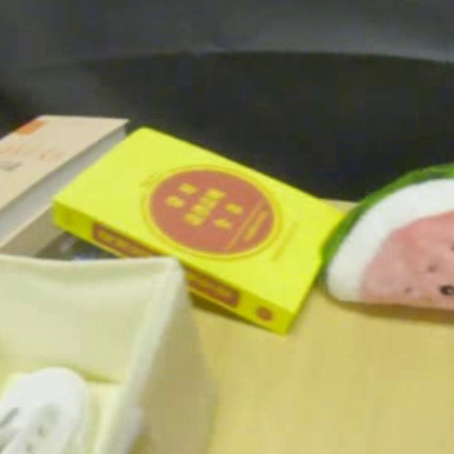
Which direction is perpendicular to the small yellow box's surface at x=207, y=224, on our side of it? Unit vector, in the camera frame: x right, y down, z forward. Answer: [0.16, -0.71, -0.69]
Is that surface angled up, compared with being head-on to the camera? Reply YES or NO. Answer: YES
